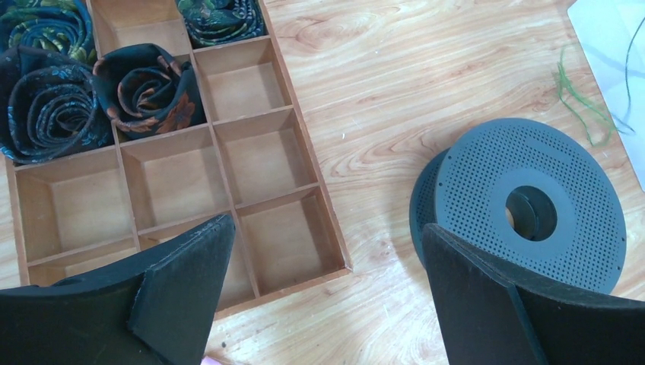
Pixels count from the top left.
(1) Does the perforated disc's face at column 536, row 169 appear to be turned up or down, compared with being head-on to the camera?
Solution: Up
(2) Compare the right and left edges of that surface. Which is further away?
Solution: Right
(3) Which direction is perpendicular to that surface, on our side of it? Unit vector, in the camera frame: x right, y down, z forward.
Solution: x=0.12, y=-0.27, z=-0.96
